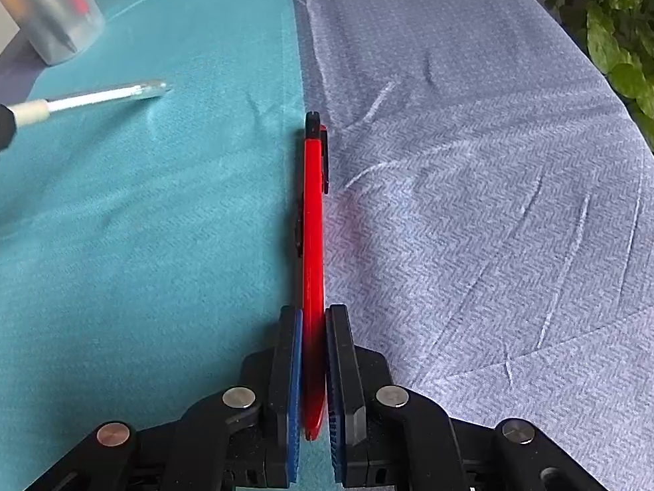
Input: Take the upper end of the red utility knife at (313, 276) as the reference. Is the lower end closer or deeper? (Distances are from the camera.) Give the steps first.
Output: Ends: lower (313, 440); upper (313, 111)
Axis, upper to lower (right, down, forward): (0.02, 0.85, -0.52)
Result: closer
